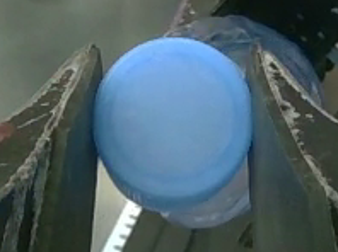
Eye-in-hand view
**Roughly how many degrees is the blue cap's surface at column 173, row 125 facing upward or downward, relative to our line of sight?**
Up by 14 deg

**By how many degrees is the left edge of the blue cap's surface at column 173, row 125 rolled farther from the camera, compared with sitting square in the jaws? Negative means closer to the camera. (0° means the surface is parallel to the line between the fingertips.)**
0

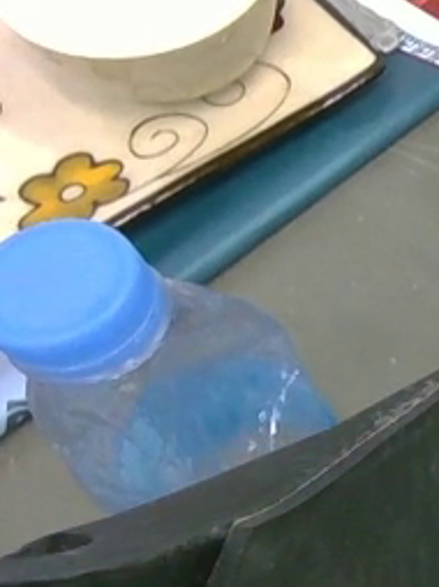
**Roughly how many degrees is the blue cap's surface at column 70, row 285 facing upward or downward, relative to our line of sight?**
Up by 29 deg

